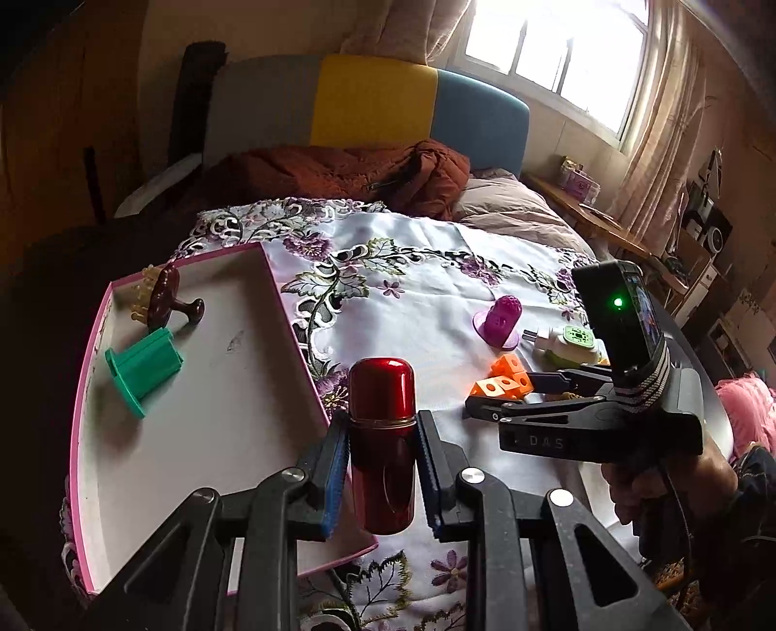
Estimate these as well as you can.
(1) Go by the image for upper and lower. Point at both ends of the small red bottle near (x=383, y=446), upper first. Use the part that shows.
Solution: (x=381, y=357) and (x=384, y=534)
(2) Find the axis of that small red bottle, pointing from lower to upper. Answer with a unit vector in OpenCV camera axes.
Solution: [-0.02, -0.98, 0.21]
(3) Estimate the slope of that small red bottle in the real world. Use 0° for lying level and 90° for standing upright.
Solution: 35 degrees.
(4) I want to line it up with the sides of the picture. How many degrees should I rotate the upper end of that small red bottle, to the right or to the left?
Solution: Turn it 1 degree to the right.
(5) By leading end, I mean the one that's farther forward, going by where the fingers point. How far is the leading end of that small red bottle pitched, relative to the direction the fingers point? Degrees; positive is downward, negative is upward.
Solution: -67
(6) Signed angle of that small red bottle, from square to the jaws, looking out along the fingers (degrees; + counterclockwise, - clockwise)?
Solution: 1
